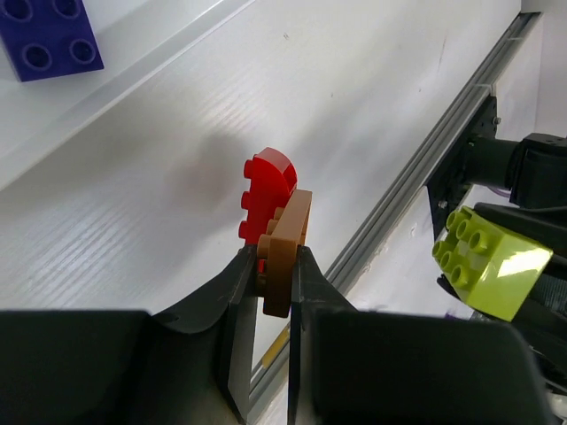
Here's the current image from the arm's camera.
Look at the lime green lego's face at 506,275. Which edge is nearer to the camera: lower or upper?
the upper edge
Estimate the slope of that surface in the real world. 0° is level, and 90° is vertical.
54°
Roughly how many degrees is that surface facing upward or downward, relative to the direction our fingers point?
upward by 33°
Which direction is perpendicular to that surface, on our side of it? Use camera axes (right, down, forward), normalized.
x=-0.19, y=0.29, z=-0.94
